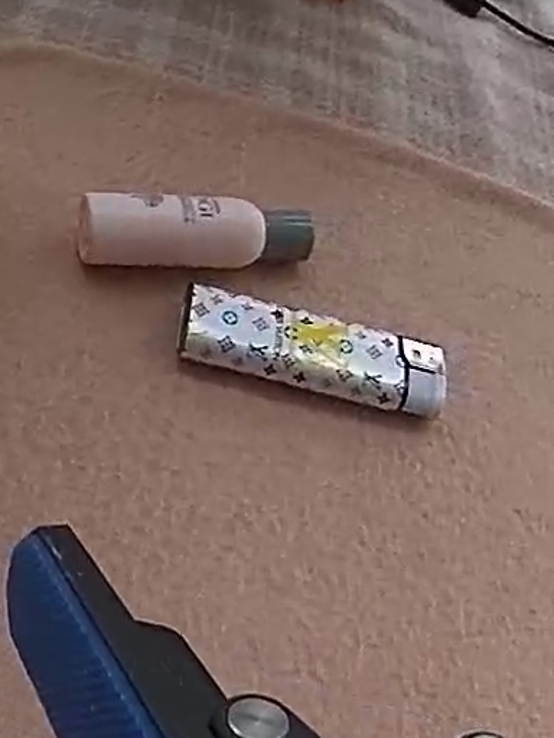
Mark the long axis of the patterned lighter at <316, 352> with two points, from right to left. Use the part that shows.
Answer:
<447, 390> and <183, 316>
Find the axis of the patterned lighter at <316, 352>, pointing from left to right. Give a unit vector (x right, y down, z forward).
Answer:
[0.95, 0.25, 0.20]
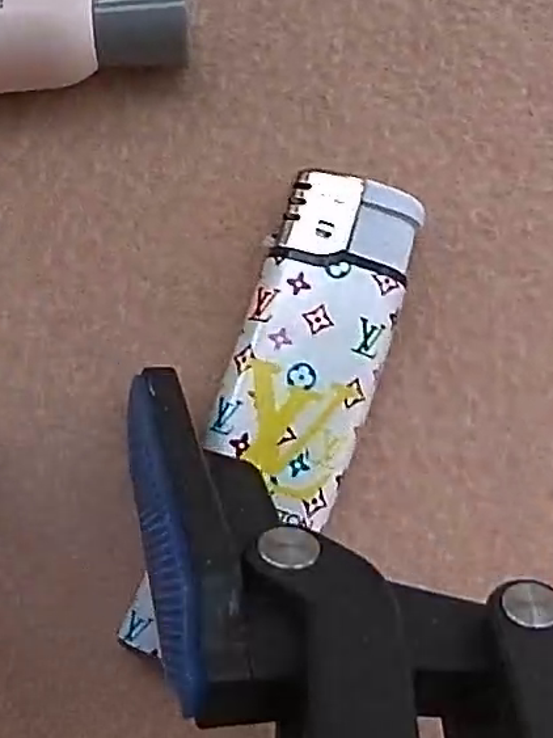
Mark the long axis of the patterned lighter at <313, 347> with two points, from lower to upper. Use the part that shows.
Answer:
<257, 513> and <360, 177>
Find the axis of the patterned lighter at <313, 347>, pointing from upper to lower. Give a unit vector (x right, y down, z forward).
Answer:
[-0.30, 0.95, -0.10]
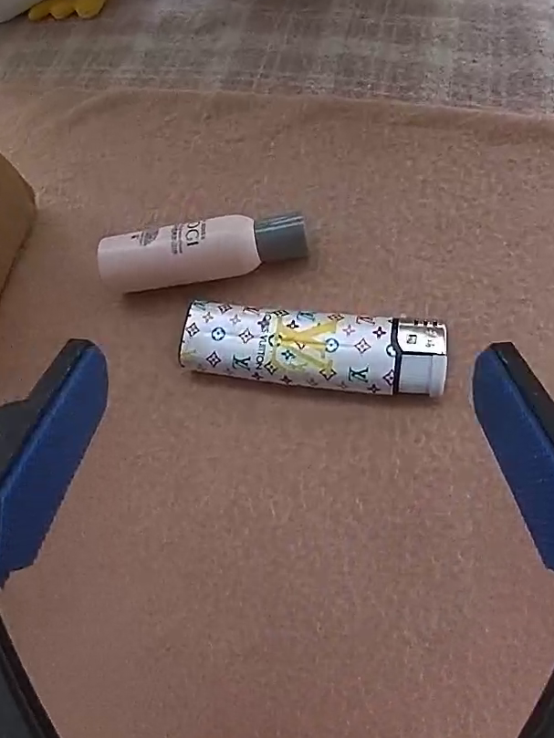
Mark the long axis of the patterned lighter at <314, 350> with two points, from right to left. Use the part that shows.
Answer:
<447, 359> and <181, 336>
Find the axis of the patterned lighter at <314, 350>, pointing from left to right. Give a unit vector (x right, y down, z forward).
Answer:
[0.96, 0.11, -0.25]
